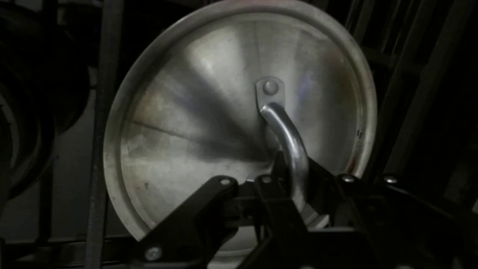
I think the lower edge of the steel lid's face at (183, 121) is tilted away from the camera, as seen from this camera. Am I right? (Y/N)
Y
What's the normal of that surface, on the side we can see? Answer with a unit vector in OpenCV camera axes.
x=0.11, y=0.21, z=-0.97
